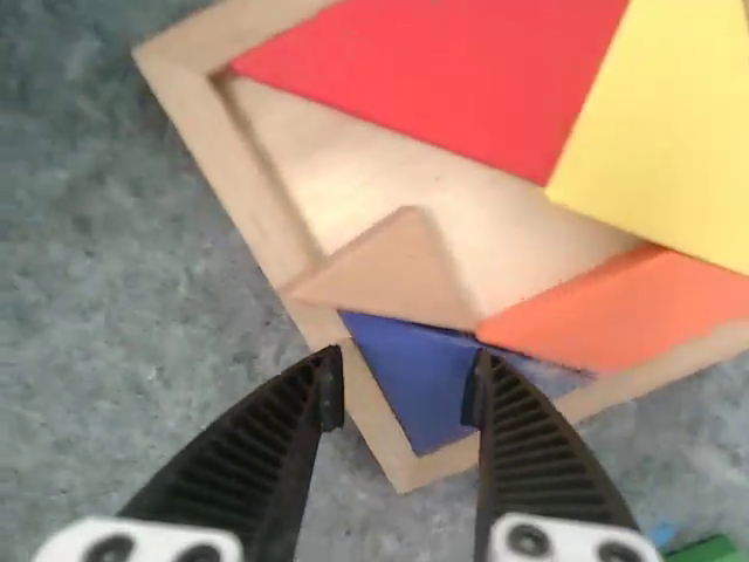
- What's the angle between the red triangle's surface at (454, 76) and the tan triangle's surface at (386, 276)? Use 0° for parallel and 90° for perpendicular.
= 3 deg
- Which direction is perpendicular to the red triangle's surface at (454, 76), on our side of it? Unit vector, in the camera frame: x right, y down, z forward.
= (0.05, 0.35, -0.94)
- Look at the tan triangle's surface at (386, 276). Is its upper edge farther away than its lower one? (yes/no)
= no
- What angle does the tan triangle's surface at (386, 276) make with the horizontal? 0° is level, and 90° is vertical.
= 3 deg
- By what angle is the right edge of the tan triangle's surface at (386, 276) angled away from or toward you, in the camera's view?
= 8 deg away from me
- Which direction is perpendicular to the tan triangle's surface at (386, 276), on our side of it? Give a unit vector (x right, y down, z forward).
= (0.10, 0.38, -0.92)
